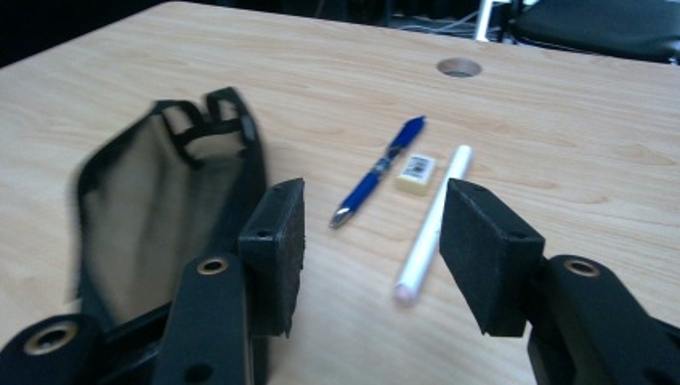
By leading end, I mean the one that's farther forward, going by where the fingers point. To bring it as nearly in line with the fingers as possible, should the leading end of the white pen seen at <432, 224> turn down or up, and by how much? Turn it 27 deg down.
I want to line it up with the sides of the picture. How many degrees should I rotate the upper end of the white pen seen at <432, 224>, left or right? Turn it 21 deg left.
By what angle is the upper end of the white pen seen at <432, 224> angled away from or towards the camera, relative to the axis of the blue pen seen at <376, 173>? 3 deg away.
